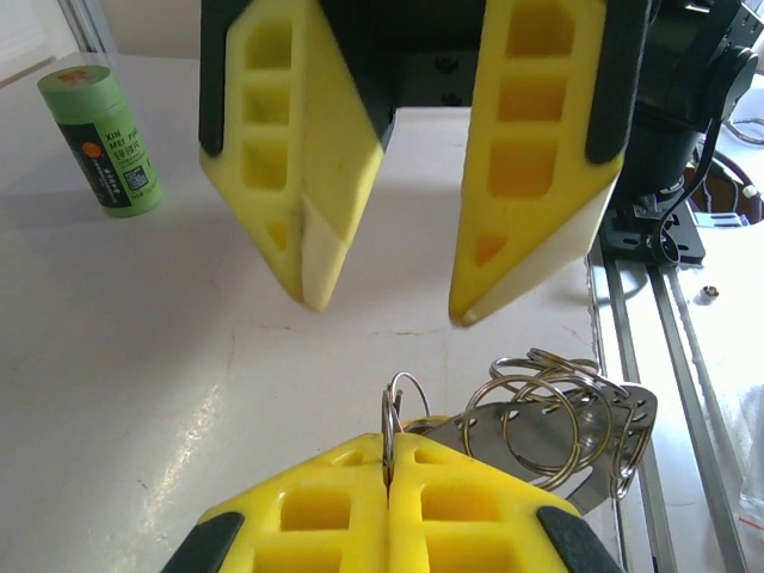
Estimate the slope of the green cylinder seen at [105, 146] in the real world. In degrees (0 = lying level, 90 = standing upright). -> 89°.
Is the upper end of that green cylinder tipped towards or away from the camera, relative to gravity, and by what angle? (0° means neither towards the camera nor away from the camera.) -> 1° away.
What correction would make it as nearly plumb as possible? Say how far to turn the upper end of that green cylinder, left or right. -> Turn it 1° left.
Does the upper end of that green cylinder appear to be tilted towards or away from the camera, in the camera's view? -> Towards.
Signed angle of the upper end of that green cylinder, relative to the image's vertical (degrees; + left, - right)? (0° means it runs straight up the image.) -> 24
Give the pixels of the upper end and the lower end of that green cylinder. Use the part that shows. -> [70, 67] and [136, 215]
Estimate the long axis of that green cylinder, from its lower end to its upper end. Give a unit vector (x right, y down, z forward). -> (-0.02, -0.72, -0.69)
